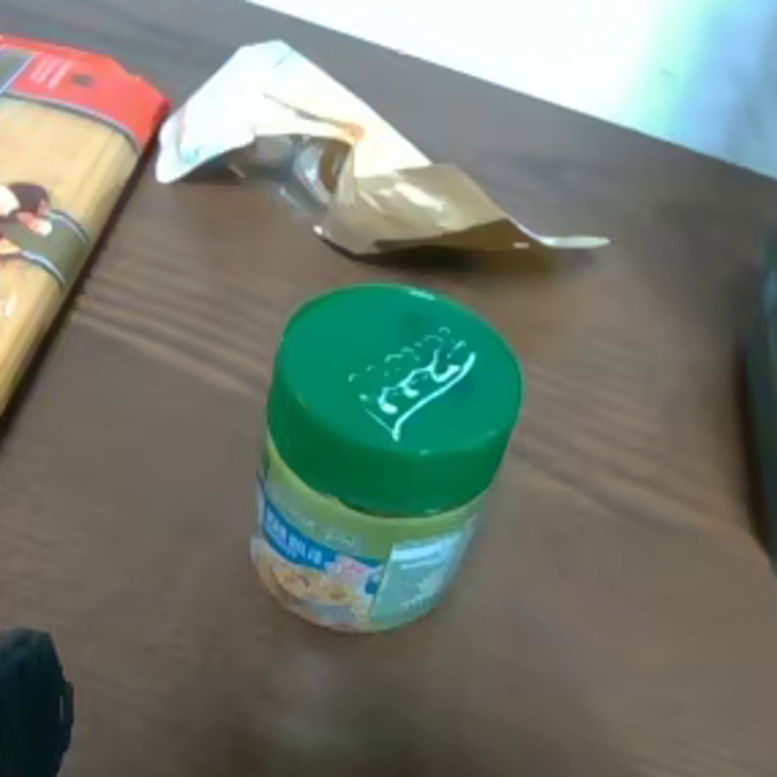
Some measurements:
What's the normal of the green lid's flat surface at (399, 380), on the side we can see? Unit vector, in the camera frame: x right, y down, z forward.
[0.24, -0.69, -0.69]

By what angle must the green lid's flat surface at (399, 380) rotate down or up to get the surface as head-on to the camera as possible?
Turn it down by 46 degrees

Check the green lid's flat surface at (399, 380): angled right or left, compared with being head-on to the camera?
Right

